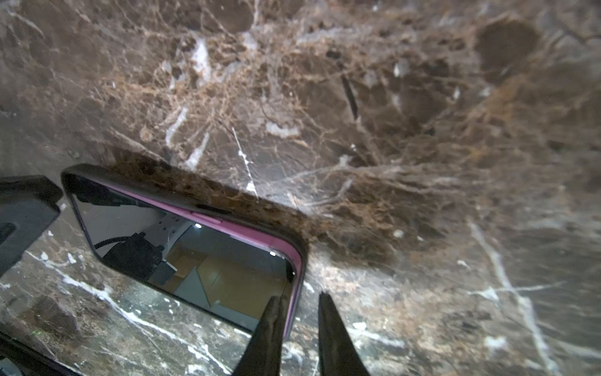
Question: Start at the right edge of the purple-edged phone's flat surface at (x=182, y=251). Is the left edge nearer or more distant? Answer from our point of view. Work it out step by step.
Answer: Normal (right, down, forward): x=-0.26, y=0.41, z=-0.87
Result: More distant

